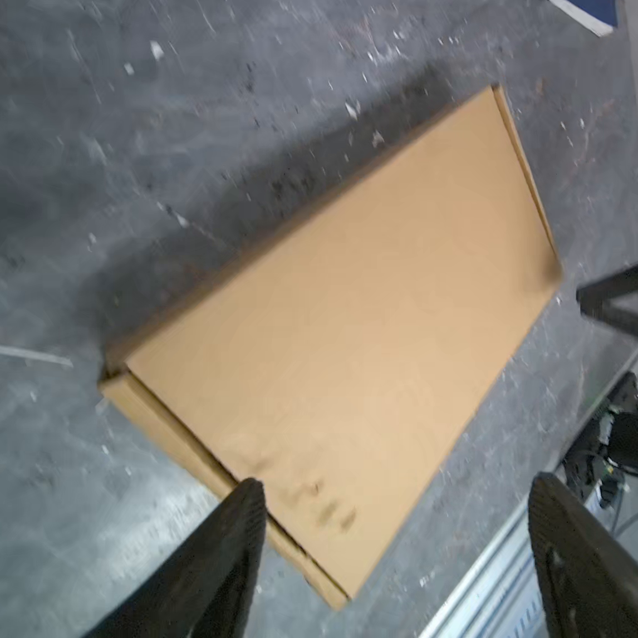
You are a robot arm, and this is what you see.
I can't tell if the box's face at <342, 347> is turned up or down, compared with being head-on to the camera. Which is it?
Down
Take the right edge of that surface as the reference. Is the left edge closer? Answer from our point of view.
Yes
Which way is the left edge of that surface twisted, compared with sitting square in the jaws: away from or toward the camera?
Toward
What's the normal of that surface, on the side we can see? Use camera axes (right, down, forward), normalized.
x=0.45, y=0.07, z=-0.89
